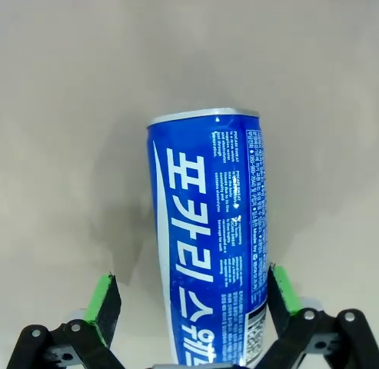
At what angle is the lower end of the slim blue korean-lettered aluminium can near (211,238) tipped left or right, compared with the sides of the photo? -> Right by 6 degrees.
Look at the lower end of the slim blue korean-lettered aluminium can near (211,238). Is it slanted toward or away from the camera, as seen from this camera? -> Away from the camera.
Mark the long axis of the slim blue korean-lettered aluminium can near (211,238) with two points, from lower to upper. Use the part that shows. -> (223,367) and (195,110)
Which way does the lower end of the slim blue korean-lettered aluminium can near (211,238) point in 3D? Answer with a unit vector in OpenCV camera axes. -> (0.12, 0.99, 0.09)
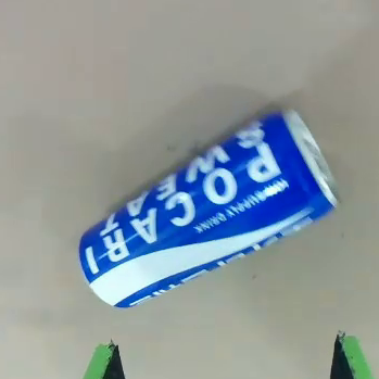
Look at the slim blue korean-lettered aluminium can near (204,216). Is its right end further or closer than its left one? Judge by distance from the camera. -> Closer.
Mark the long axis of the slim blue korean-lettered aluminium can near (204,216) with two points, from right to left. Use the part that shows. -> (320,150) and (89,284)
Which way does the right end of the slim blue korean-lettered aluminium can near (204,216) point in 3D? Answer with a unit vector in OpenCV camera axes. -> (0.78, -0.49, -0.40)
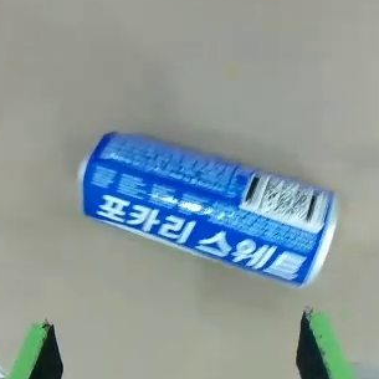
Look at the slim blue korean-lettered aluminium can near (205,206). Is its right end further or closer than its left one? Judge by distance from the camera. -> Closer.
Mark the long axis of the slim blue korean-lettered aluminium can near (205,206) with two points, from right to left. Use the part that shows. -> (328,249) and (82,164)
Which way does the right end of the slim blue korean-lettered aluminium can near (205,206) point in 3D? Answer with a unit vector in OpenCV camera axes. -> (0.93, 0.32, -0.18)
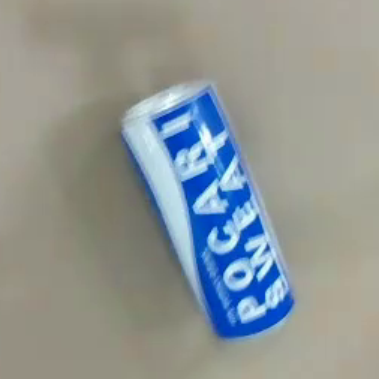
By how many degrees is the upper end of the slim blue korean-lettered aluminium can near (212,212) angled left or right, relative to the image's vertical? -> Left by 22 degrees.
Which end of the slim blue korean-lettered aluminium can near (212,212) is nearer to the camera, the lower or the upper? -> The upper end.
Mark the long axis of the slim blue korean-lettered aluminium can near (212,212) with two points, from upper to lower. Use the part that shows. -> (161,92) and (259,333)
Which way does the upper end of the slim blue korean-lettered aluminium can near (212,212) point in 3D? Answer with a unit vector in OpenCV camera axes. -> (-0.37, -0.89, -0.25)
